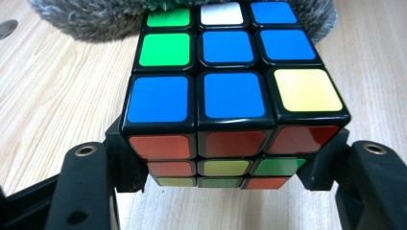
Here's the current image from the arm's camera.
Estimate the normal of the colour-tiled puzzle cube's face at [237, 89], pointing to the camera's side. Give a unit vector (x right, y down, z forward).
x=-0.03, y=-0.47, z=-0.88

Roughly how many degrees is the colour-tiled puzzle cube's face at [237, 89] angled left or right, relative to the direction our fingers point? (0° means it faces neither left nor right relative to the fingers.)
2° left.

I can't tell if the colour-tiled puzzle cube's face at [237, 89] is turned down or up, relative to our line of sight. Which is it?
Up.

